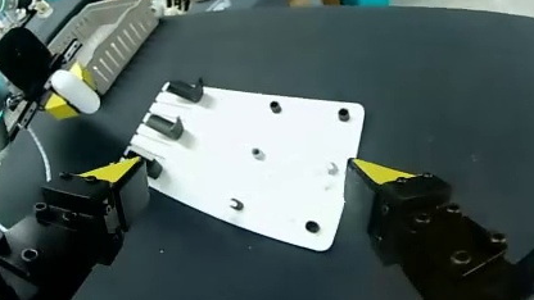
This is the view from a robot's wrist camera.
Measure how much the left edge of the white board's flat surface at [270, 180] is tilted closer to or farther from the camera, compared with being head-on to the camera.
farther by 18 degrees
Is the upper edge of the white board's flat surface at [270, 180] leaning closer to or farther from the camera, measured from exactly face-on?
farther
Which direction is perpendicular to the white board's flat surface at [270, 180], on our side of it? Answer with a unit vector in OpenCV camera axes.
(-0.30, -0.41, -0.86)
